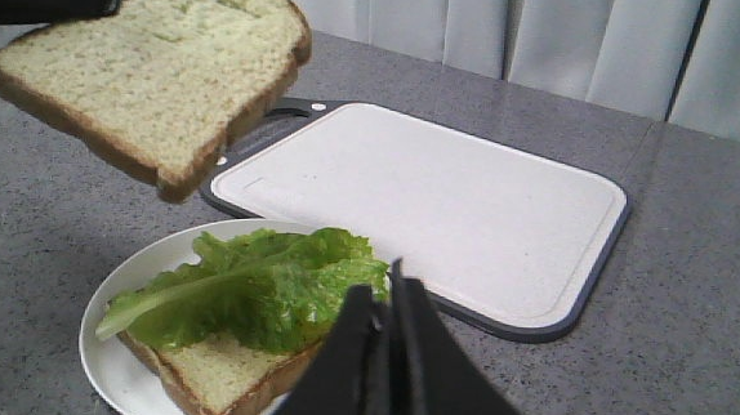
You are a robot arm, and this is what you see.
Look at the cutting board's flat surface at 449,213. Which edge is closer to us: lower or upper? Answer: the lower edge
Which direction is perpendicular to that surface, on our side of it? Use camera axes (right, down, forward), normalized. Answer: [0.06, -0.83, -0.55]
